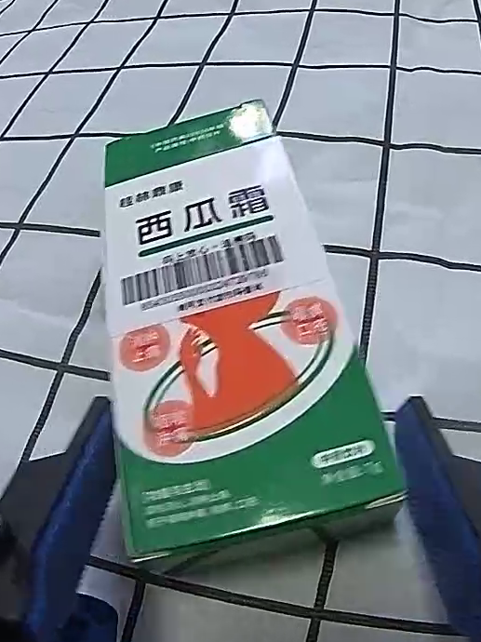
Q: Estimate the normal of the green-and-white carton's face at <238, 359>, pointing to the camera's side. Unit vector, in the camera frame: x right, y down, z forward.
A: [-0.16, -0.53, -0.83]
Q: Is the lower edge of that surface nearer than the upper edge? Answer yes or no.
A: Yes
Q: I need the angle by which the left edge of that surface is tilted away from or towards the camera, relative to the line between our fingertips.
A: Away by 8°
